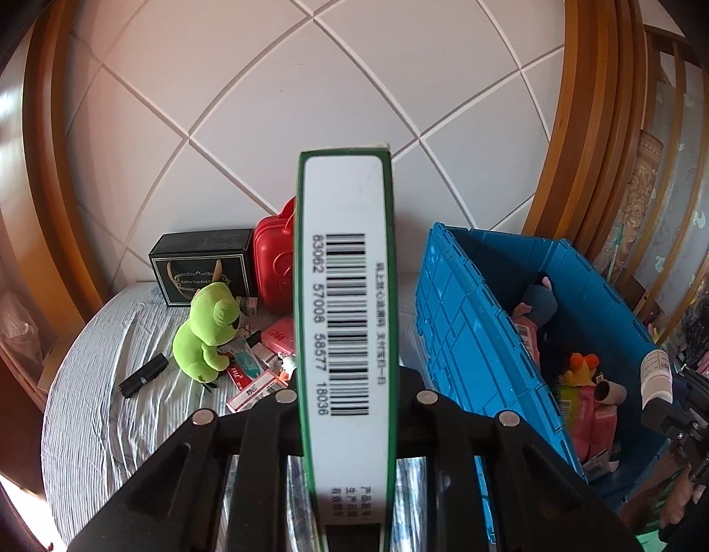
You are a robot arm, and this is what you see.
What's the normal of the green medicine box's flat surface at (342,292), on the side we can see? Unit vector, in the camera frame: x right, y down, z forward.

x=0.02, y=-0.10, z=-0.99

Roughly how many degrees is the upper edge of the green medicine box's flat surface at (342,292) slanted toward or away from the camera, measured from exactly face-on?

Away by 2°

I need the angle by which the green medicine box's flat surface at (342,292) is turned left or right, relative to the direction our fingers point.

0°

